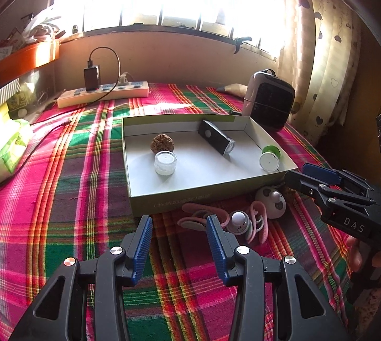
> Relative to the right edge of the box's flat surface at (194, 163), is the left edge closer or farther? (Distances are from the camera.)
Closer
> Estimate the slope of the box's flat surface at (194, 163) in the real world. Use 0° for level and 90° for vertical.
1 degree
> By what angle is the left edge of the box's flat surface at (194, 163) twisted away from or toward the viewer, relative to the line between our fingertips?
7 degrees toward the viewer
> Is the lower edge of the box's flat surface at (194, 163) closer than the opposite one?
Yep
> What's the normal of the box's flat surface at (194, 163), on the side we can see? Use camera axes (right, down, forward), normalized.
x=0.19, y=-0.68, z=-0.71
